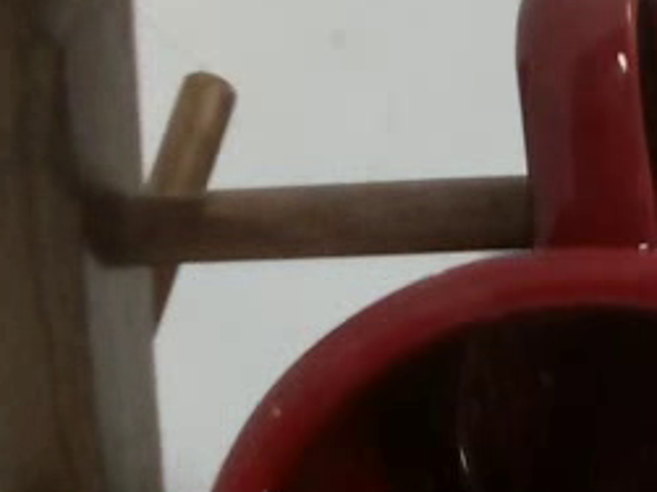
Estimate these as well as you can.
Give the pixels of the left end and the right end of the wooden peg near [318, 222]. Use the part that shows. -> [89, 233] and [531, 212]
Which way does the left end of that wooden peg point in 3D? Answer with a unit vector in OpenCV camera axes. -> (-0.92, 0.06, 0.39)
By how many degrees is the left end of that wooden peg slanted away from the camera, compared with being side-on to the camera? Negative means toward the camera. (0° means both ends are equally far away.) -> 24
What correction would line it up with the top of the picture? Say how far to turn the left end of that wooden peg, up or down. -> Turn it 3° up
